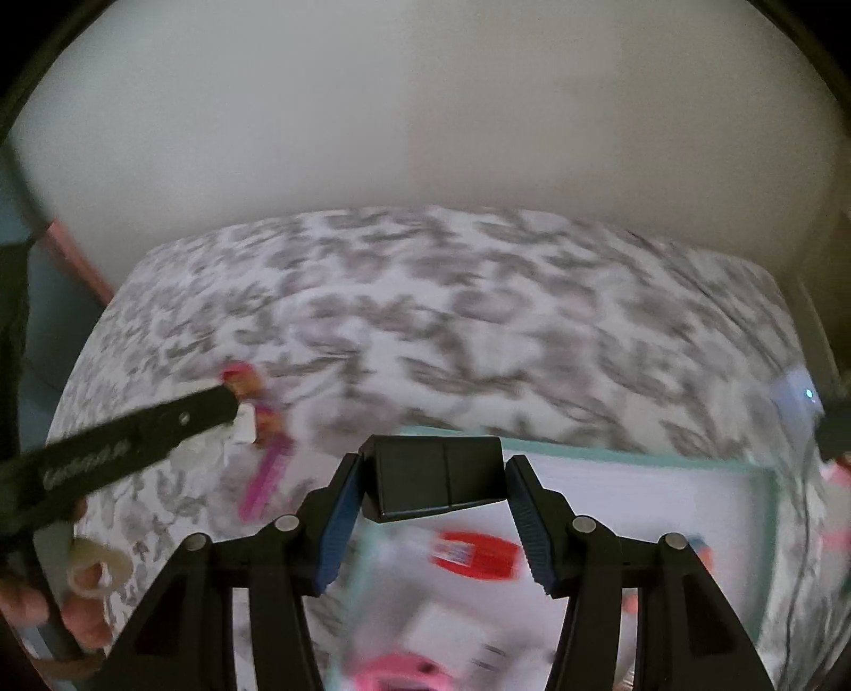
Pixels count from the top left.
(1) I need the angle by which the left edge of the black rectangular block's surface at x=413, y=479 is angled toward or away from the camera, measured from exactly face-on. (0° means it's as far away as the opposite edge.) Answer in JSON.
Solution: {"direction": "away", "degrees": 2}
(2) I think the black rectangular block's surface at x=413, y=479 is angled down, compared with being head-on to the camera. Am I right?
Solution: No
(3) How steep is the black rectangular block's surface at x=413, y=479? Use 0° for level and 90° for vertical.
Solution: 11°
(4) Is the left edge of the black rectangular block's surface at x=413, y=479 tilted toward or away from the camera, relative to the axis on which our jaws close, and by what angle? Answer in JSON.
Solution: {"direction": "toward", "degrees": 1}
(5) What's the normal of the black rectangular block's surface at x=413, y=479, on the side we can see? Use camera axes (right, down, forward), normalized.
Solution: [0.00, -0.65, -0.76]
